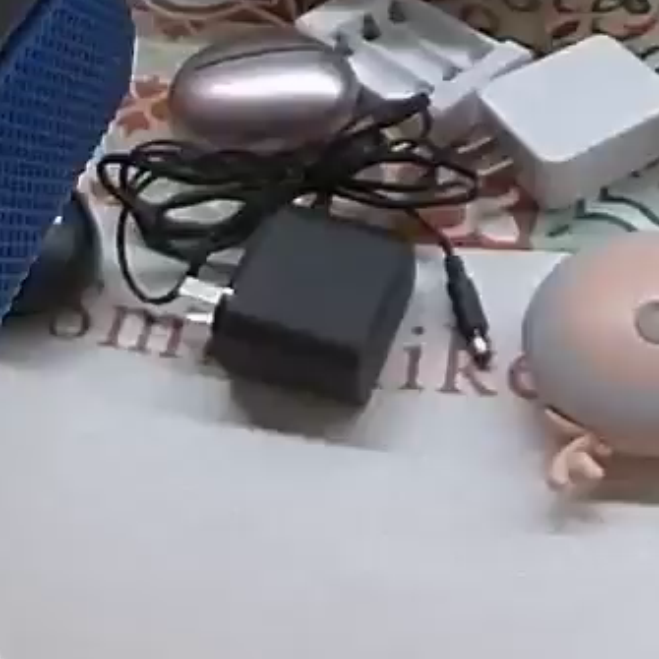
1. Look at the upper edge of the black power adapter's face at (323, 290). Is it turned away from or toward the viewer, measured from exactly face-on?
Away from the viewer.
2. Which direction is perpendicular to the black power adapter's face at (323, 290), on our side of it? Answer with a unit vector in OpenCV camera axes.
x=-0.02, y=-0.56, z=-0.83
